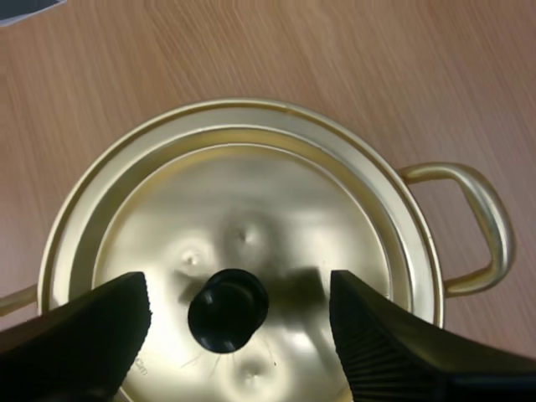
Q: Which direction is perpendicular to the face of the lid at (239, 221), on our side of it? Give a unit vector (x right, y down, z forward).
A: [-0.12, -0.08, -0.99]
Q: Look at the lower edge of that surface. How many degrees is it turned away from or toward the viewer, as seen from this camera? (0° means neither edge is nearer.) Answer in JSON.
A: {"direction": "toward", "degrees": 1}
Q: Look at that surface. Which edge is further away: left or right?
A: left
